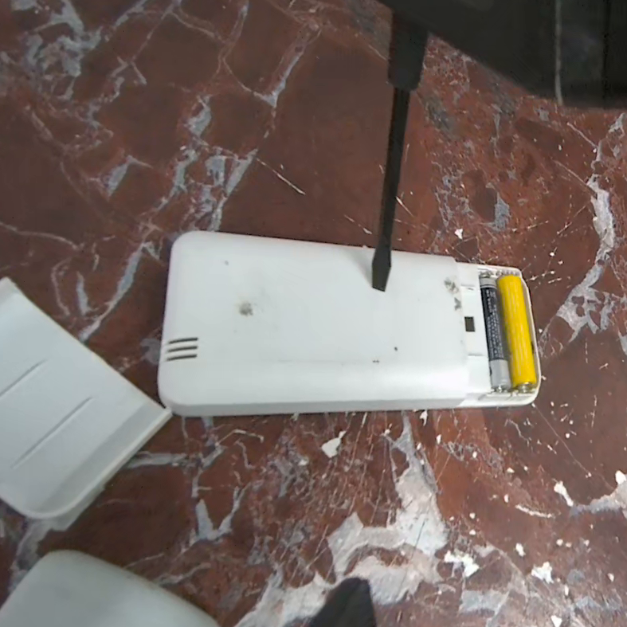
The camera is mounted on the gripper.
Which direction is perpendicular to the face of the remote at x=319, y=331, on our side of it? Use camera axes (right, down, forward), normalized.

(0.15, -0.37, -0.92)

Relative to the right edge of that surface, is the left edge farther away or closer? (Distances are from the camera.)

closer

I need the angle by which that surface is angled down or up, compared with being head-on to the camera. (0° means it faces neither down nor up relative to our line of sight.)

20 degrees up

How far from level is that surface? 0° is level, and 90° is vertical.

1 degree

